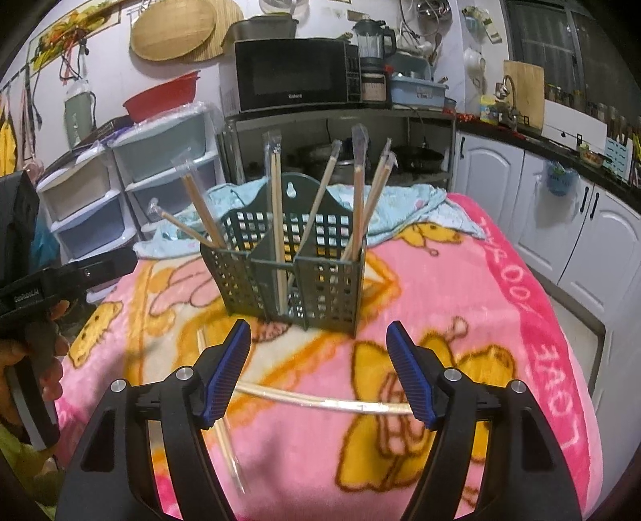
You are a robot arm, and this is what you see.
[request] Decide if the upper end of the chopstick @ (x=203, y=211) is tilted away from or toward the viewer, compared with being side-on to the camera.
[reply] Toward
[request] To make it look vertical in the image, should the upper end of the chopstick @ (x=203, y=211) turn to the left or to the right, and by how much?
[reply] Turn it right by 27°
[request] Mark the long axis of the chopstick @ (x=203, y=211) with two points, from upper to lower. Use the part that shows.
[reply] (x=185, y=174) and (x=222, y=248)
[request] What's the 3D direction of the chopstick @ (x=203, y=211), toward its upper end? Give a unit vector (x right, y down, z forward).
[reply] x=-0.18, y=-0.71, z=-0.68
